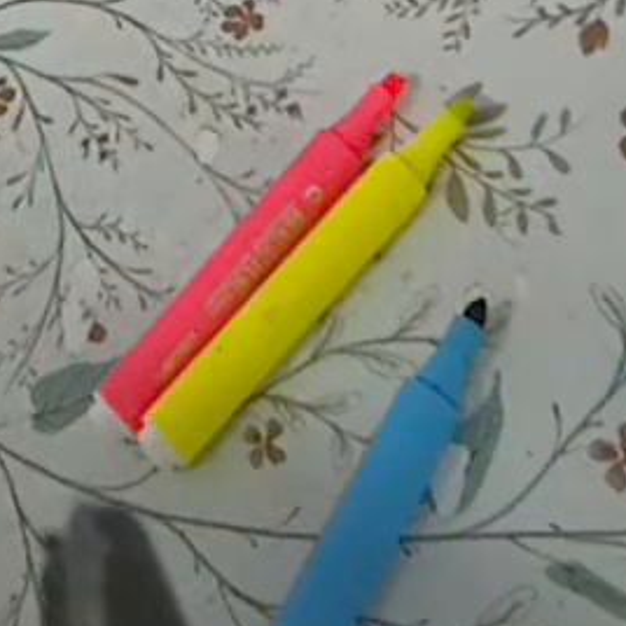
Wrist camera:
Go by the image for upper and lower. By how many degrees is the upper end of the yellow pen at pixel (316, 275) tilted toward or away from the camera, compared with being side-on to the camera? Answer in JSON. {"direction": "away", "degrees": 7}
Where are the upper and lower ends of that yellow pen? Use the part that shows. (469, 107) and (161, 445)
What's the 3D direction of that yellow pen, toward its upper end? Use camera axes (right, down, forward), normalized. [0.70, -0.70, 0.11]
